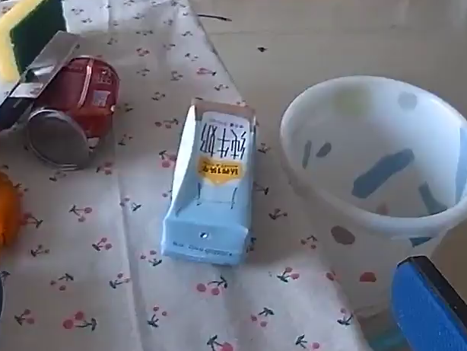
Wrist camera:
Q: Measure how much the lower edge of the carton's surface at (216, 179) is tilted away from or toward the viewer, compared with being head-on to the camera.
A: 47 degrees toward
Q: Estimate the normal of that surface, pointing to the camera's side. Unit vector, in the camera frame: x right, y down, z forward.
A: x=0.14, y=-0.74, z=-0.66
